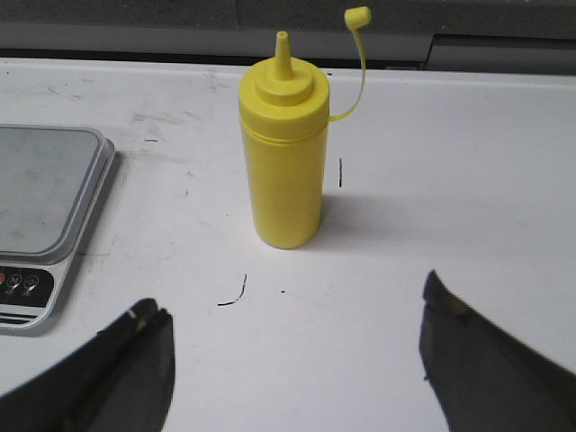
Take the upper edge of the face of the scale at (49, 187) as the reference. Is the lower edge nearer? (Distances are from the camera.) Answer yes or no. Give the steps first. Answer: Normal (right, down, forward): [0.02, -0.51, -0.86]
Result: yes
